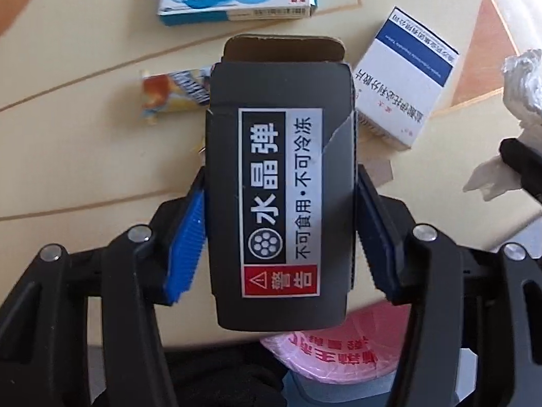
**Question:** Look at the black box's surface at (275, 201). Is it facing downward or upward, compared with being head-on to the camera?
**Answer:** downward

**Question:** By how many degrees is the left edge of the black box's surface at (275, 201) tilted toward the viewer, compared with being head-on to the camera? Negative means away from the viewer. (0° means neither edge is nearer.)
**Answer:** 1

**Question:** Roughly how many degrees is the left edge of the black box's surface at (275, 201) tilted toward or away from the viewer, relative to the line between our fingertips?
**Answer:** 2° toward the viewer

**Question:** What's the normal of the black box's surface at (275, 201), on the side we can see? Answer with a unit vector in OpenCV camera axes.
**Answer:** [0.01, 0.20, -0.98]

